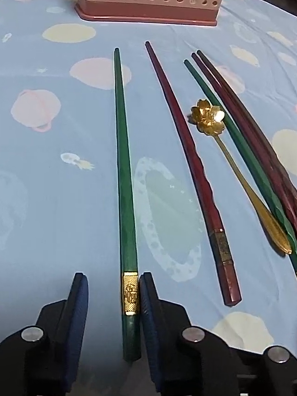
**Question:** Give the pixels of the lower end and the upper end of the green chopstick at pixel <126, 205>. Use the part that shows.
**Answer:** <133, 362> and <115, 48>

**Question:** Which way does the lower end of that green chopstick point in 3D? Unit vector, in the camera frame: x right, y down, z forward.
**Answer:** [0.09, 0.85, -0.53]

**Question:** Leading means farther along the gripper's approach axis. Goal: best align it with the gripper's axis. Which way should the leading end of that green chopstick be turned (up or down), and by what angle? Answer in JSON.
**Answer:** {"turn": "down", "degrees": 44}

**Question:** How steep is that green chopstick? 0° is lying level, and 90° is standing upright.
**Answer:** 1 degree

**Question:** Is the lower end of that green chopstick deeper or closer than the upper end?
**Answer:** closer

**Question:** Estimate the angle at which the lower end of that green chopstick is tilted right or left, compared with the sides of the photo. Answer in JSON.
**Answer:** {"direction": "right", "degrees": 3}

